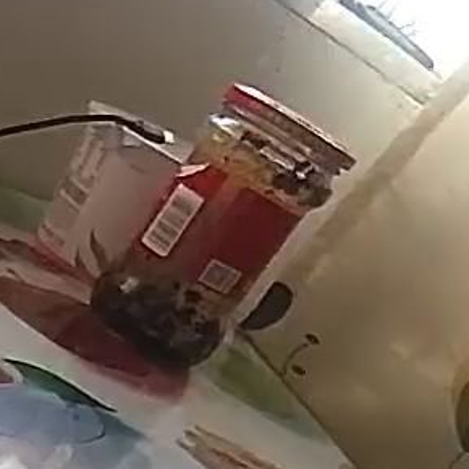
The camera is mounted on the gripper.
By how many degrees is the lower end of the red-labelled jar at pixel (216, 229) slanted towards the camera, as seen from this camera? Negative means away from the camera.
-8
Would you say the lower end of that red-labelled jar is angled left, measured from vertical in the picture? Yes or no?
Yes
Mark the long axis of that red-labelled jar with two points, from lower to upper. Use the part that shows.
(142, 351) and (294, 111)
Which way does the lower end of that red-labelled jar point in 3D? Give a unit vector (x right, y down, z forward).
(-0.51, 0.85, 0.13)
